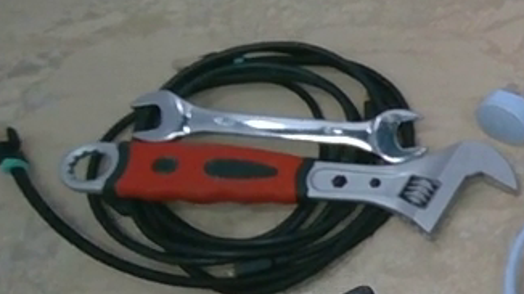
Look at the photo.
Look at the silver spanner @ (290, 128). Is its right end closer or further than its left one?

closer

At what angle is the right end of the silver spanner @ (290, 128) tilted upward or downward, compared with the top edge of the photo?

5 degrees down

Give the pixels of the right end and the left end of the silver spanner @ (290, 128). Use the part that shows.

(425, 140) and (131, 114)

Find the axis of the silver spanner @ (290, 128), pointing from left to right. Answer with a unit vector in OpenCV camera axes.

(0.94, 0.08, -0.34)

